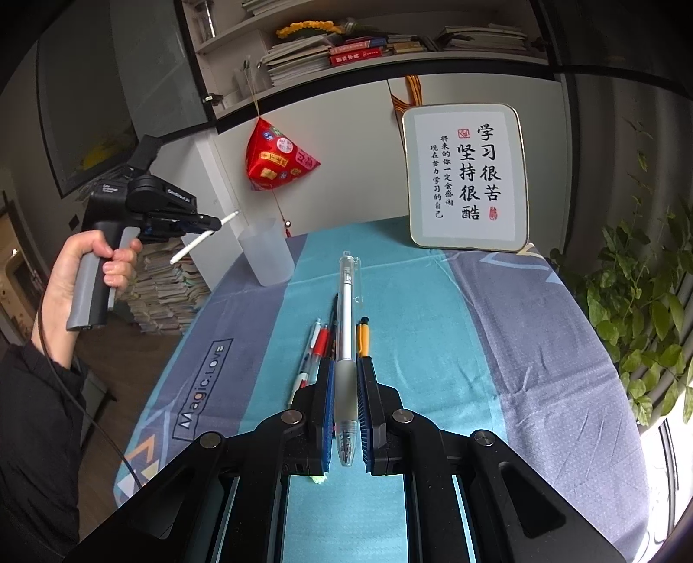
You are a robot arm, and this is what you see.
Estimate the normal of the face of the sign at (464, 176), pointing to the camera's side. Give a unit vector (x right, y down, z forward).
[-0.46, 0.21, -0.86]
